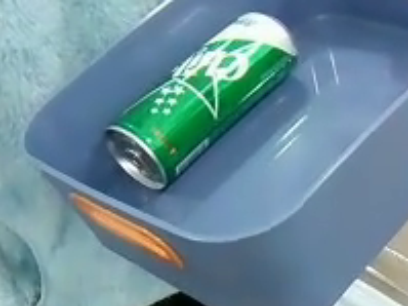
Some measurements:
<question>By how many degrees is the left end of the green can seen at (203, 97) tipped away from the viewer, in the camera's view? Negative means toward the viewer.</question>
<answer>-26</answer>
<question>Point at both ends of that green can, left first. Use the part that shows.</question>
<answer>(123, 169) and (286, 30)</answer>
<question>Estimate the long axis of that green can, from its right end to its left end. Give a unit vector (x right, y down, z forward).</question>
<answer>x=-0.67, y=0.63, z=-0.39</answer>
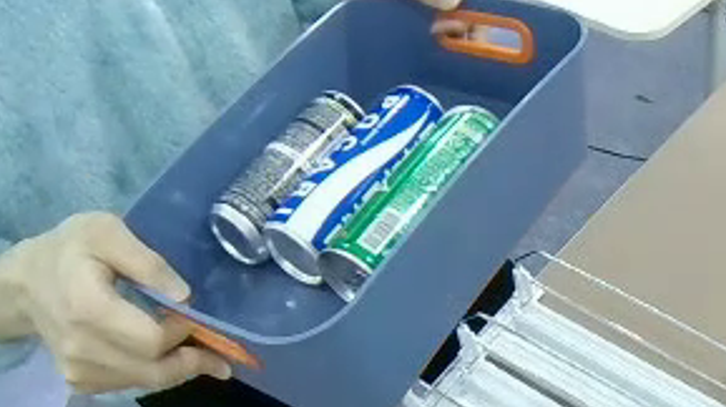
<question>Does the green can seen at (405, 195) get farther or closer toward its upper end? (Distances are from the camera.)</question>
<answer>Farther.</answer>
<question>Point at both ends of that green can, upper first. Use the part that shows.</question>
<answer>(483, 105) and (331, 287)</answer>
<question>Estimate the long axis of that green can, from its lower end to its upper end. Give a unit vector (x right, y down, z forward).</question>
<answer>x=0.59, y=-0.70, z=0.40</answer>
